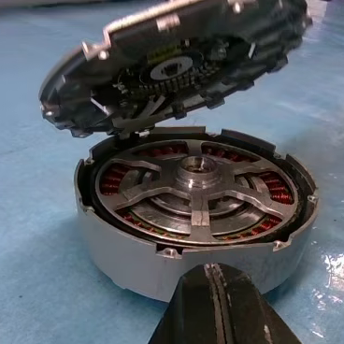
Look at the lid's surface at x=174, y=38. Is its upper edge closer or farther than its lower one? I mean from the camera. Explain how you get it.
Normal (right, down, forward): (0.29, 0.94, -0.17)
Result: Closer.
